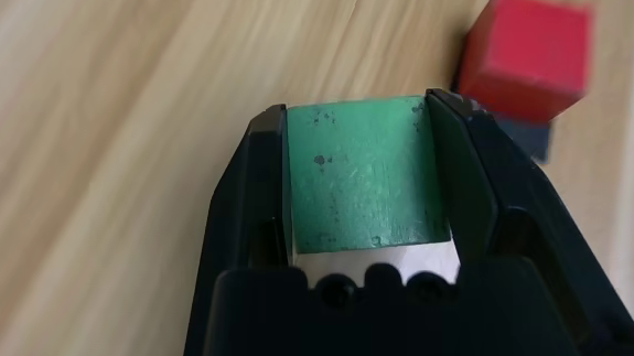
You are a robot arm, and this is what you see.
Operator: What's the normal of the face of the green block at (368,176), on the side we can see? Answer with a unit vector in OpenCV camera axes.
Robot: (0.00, -0.11, -0.99)
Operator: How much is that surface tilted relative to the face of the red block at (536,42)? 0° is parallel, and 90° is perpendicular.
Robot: 5°
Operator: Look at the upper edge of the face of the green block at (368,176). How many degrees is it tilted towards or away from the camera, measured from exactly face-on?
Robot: 7° away
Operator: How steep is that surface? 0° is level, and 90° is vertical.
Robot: 6°
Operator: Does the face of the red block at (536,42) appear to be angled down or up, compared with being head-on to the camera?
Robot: Up
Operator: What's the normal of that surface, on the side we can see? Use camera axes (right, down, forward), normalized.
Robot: (0.01, -0.20, -0.98)
